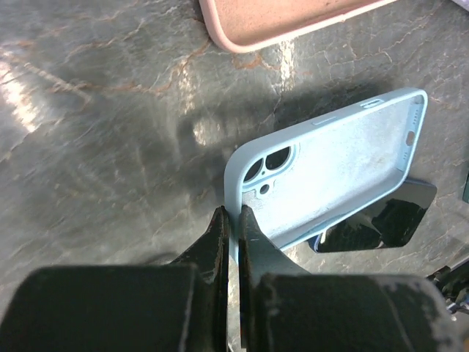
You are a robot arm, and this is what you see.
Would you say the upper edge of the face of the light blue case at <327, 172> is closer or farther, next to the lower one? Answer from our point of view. Closer.
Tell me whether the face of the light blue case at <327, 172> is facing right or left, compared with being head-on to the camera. Right.
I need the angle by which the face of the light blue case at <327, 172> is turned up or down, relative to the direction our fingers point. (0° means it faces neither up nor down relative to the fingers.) 21° up.
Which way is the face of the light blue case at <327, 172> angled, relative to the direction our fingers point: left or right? Right.
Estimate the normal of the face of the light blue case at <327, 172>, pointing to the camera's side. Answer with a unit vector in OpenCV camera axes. [0.50, 0.42, -0.76]
